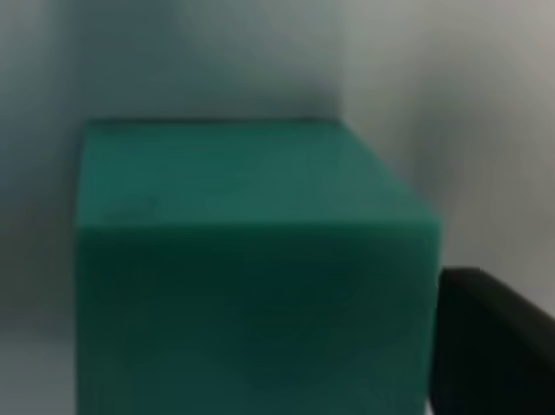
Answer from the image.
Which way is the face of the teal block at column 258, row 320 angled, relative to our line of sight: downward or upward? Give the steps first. Normal (right, down, forward): [0.20, 0.35, -0.91]
Result: down
